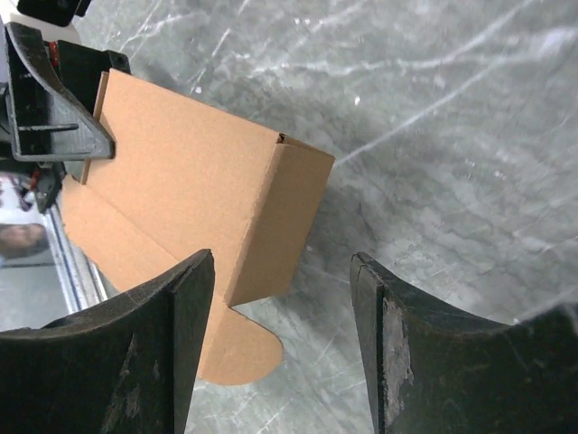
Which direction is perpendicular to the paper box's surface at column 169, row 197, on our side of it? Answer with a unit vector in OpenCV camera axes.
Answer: [-0.59, 0.00, -0.81]
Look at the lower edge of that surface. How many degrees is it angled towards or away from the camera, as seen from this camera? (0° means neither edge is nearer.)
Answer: 4° towards the camera
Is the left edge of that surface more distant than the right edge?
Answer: Yes
